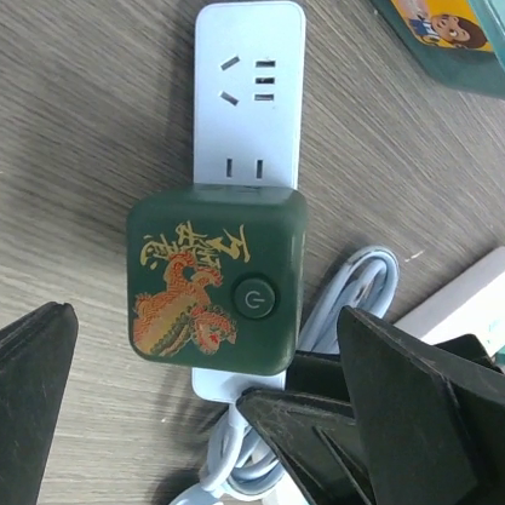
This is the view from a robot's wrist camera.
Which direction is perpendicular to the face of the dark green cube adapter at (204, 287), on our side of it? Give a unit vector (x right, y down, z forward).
[-0.14, 0.19, -0.97]
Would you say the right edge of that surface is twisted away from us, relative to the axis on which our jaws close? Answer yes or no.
no
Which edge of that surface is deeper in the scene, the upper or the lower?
the lower edge
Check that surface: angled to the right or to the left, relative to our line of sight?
to the left
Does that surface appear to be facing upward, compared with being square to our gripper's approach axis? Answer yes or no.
yes
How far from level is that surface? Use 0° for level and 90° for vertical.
47 deg
